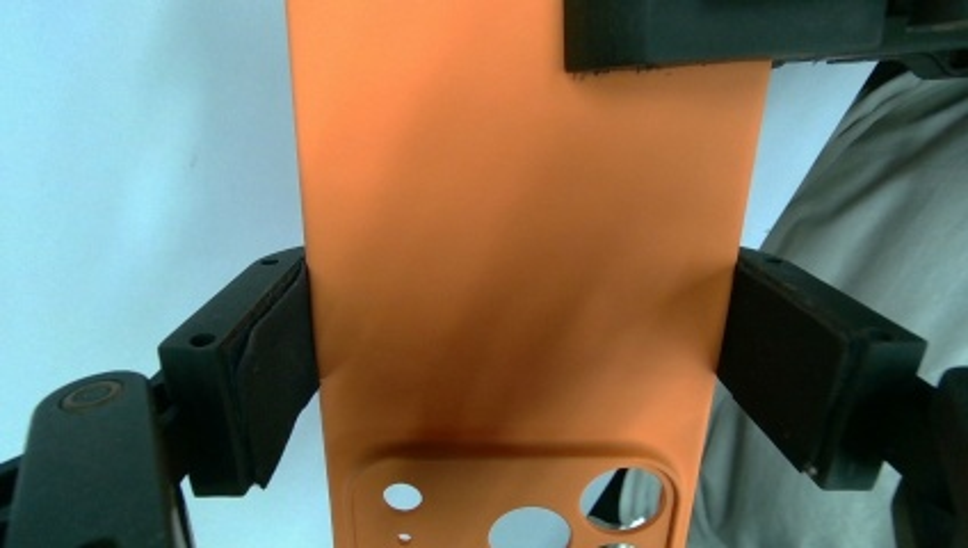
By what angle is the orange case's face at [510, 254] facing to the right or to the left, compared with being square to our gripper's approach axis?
right by 1°

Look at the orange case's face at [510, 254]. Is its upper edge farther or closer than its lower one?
closer

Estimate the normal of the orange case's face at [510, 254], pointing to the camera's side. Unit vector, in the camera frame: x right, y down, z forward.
x=0.01, y=0.27, z=-0.96

